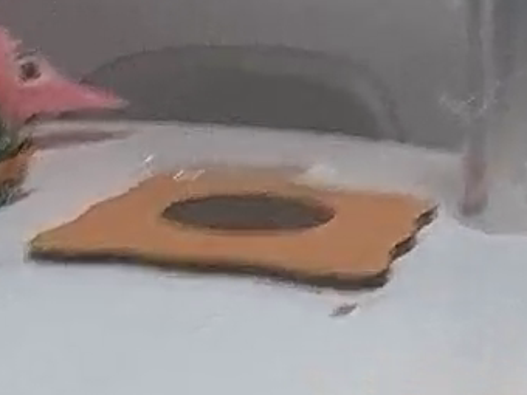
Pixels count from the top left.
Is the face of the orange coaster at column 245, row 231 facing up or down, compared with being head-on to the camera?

Up.

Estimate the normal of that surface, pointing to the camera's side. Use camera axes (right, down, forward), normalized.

x=0.00, y=-0.97, z=-0.25

